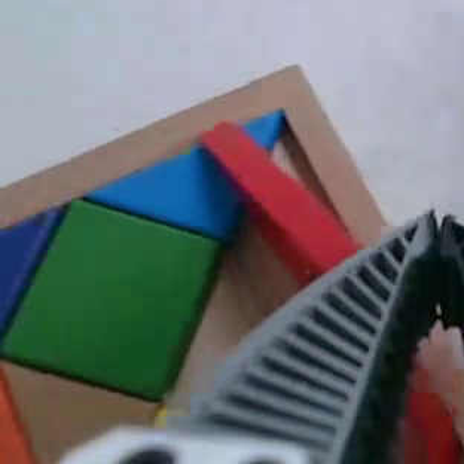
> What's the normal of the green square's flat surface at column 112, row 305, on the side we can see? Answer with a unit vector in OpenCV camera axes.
(-0.16, -0.19, -0.97)
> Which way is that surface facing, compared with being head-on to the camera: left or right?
Left.
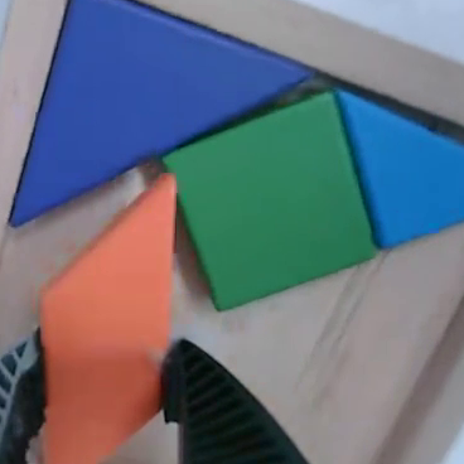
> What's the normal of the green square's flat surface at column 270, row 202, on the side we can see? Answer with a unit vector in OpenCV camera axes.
(0.19, 0.26, -0.95)
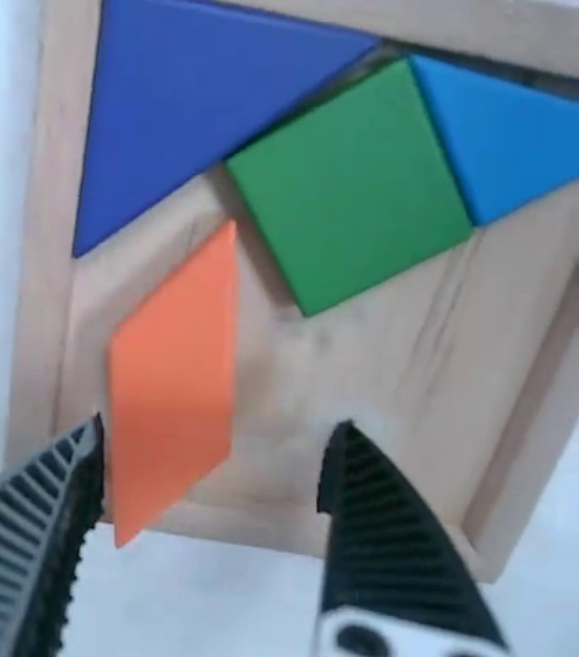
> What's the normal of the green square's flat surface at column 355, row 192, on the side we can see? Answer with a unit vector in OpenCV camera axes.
(0.17, 0.41, -0.90)
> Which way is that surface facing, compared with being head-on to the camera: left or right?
Right.
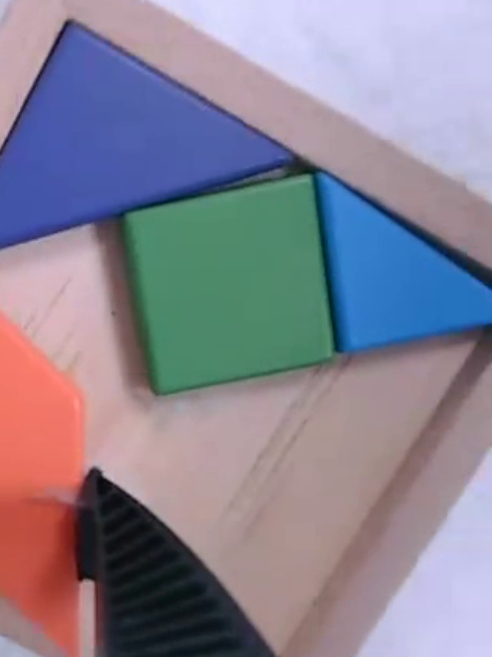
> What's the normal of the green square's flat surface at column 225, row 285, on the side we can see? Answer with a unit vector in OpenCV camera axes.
(0.32, 0.06, -0.94)
